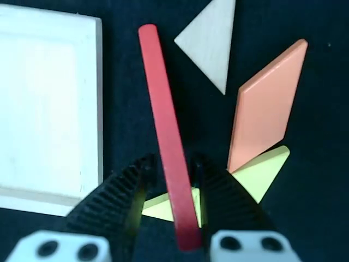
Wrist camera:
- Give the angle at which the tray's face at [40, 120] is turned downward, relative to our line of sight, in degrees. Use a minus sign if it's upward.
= 28
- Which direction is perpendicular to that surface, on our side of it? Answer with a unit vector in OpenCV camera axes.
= [-0.02, 0.46, -0.89]
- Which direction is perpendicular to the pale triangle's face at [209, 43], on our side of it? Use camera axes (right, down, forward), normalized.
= [-0.05, 0.44, -0.90]
